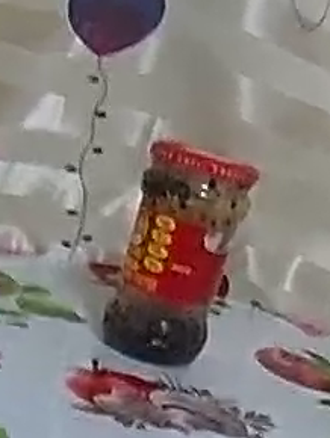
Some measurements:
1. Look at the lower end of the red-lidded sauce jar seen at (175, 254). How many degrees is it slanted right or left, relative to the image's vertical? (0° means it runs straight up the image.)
15 degrees left
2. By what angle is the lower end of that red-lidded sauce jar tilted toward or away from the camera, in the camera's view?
13 degrees away
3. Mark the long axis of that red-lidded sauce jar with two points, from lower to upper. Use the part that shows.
(146, 361) and (204, 148)
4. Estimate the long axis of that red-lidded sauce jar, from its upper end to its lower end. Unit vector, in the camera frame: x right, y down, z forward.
[-0.25, 0.95, 0.19]
